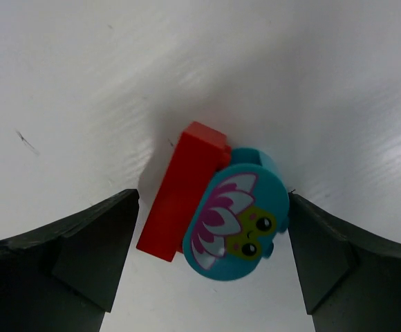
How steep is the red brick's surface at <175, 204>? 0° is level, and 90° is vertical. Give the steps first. Normal (right, down, forward): x=-0.16, y=0.27, z=-0.95
Up: x=-0.14, y=0.29, z=-0.95
Result: 2 degrees
